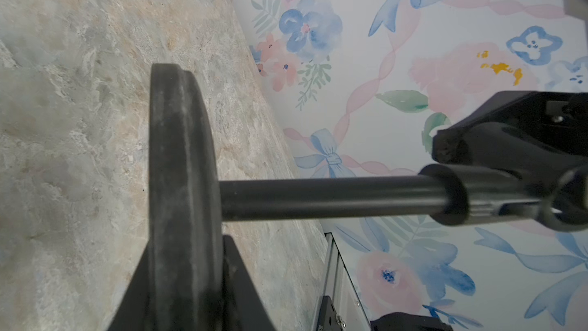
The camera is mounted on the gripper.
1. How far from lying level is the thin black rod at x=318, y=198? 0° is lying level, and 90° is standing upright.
48°
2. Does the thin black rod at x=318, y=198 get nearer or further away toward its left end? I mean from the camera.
nearer
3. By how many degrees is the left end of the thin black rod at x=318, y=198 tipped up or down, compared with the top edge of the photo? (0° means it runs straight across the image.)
1° down
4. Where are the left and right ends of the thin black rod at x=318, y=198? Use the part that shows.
x=220, y=200 and x=448, y=196
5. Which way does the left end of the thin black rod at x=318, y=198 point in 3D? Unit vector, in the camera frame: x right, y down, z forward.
(-0.92, 0.05, -0.40)
